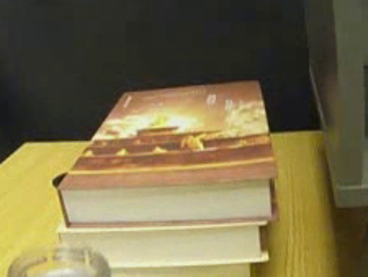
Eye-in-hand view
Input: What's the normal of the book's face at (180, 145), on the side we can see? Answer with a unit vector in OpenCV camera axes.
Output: x=-0.12, y=-0.91, z=-0.39
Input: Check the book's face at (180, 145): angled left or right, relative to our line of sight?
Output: Left.
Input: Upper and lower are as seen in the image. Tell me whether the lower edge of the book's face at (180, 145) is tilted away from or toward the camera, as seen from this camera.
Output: Toward the camera.
